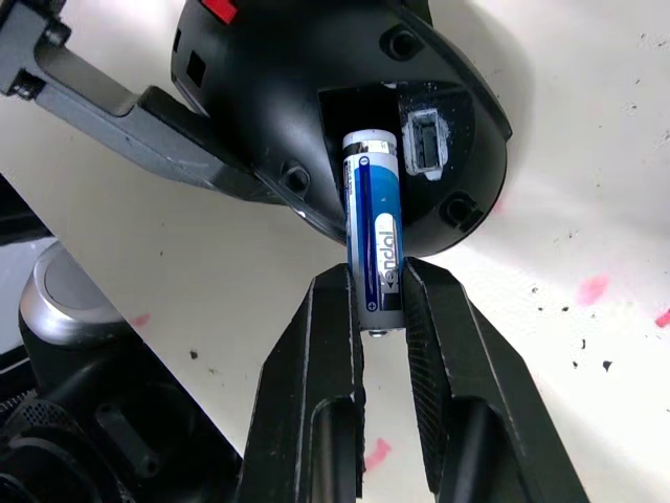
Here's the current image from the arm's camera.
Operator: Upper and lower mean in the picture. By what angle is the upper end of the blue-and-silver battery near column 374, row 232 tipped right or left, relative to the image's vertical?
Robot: 3° left
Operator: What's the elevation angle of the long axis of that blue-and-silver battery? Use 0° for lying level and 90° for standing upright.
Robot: 15°
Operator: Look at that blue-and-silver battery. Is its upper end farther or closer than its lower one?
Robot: Farther
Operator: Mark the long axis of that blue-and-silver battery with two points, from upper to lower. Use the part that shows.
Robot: column 369, row 130 and column 378, row 333
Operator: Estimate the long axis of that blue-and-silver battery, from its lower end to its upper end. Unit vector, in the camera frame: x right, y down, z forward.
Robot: (-0.03, -0.99, 0.16)
